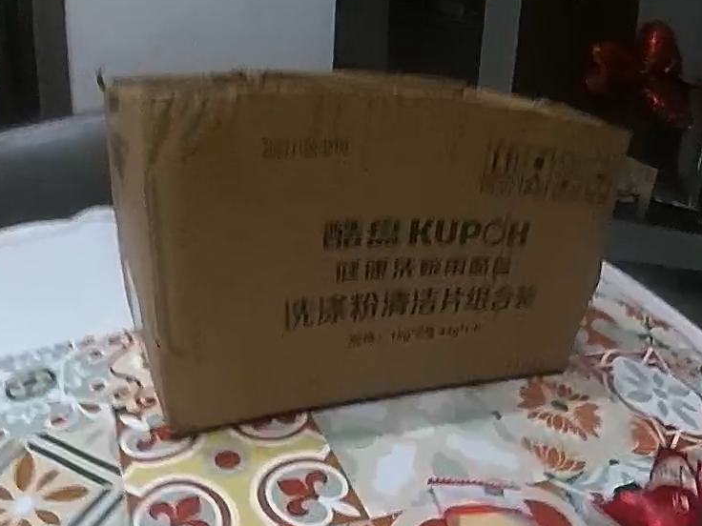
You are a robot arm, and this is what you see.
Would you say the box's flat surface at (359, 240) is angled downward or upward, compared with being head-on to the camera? Down
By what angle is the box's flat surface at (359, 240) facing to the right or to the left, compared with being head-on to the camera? Right by 26 degrees
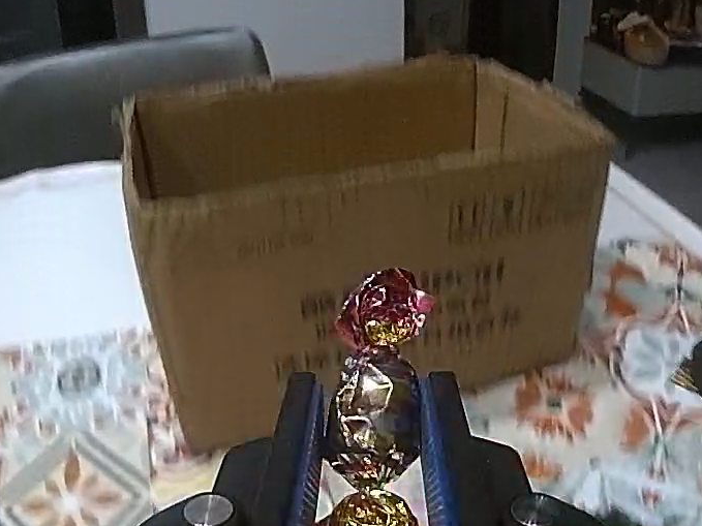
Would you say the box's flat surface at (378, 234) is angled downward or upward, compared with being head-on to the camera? Down
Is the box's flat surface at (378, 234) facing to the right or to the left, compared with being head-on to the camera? Right
